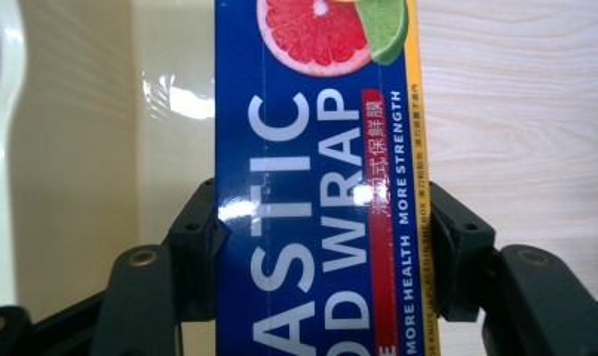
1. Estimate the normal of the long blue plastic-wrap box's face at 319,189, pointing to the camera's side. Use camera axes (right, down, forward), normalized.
[0.05, -0.12, -0.99]
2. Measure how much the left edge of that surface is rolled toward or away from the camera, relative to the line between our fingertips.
0°
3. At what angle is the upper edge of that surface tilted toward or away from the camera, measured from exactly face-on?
5° away from the camera
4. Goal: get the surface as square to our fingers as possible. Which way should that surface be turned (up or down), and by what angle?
turn it 24° down
